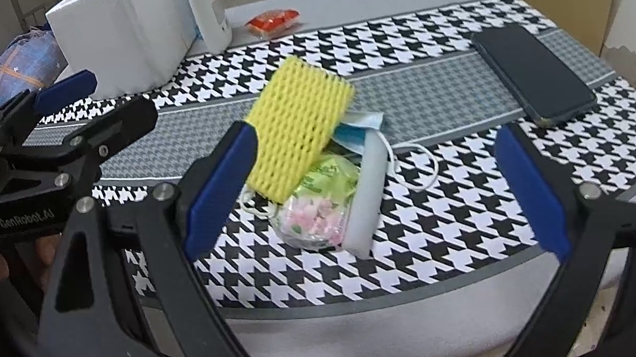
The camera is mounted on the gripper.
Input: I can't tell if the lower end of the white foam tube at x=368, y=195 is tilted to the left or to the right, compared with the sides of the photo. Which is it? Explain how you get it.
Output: Ends: lower x=355, y=257; upper x=380, y=131
Result: to the left
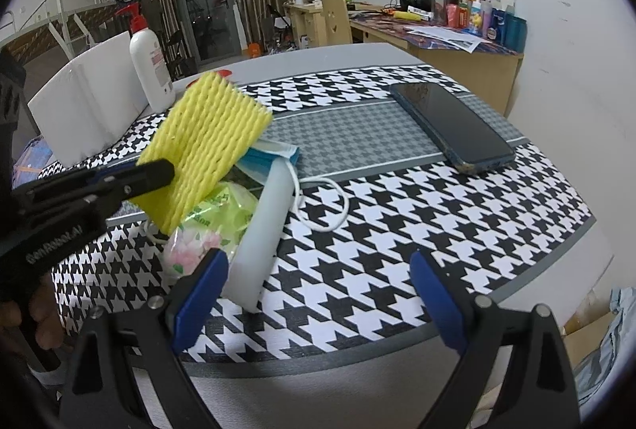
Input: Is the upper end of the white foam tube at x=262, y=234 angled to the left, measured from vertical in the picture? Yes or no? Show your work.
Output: Ends: upper x=289, y=160; lower x=238, y=308
Result: no
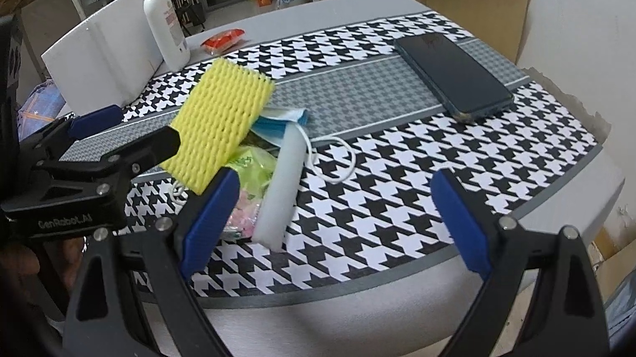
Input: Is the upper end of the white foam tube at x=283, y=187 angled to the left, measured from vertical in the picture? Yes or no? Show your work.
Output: Ends: upper x=300, y=125; lower x=266, y=249
Result: no
